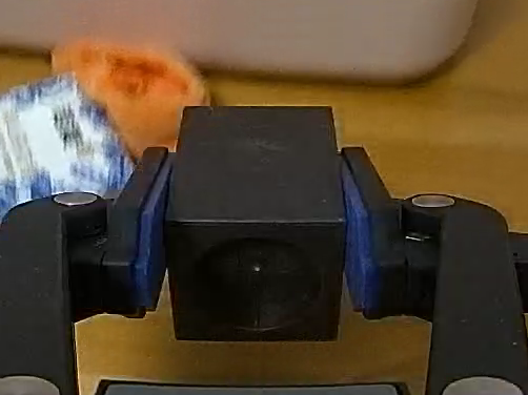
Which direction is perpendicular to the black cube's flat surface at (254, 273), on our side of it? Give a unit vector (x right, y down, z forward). x=-0.02, y=0.59, z=-0.81
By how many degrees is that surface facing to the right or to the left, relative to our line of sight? 2 degrees left.
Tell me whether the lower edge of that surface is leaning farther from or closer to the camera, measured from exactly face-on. Farther.
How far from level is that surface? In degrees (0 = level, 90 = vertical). 73 degrees.
